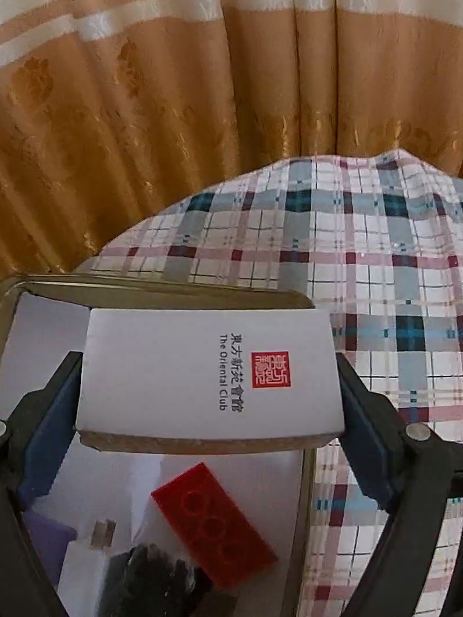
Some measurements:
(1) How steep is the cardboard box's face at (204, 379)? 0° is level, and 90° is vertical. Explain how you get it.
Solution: Normal (right, down, forward): (0.05, -0.49, -0.87)
Up: (-0.11, -0.46, -0.88)
Result: 9 degrees
